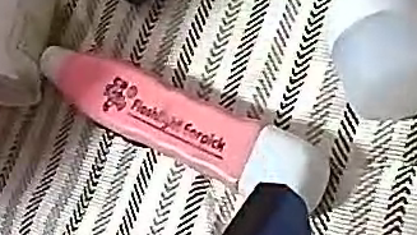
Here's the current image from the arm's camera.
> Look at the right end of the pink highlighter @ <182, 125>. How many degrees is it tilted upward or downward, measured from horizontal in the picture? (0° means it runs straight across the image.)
23° downward
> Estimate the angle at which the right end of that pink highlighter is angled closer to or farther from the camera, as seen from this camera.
41° closer to the camera
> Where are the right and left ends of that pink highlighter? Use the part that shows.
<327, 183> and <41, 60>
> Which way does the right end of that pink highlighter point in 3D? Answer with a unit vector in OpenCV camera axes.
x=0.74, y=0.28, z=-0.61
